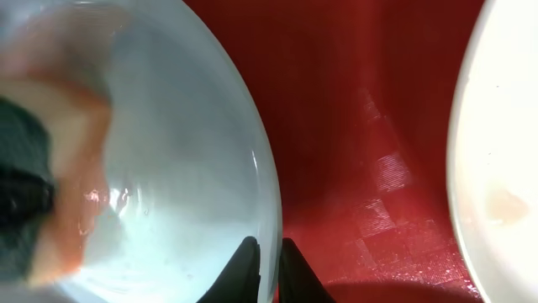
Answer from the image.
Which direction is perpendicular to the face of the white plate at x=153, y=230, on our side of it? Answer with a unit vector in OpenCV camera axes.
(-0.20, 0.19, -0.96)
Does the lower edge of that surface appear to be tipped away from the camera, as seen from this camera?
yes
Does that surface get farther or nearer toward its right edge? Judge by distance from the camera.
nearer
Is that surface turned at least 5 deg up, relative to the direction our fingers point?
yes
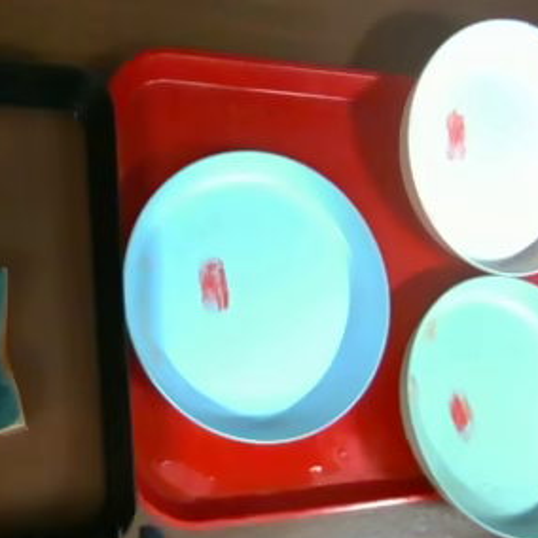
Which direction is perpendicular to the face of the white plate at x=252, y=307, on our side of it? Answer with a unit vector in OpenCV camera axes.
(0.46, -0.20, -0.86)
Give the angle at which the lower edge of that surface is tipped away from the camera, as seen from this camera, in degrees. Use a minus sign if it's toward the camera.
-10
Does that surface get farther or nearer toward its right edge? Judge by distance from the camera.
farther
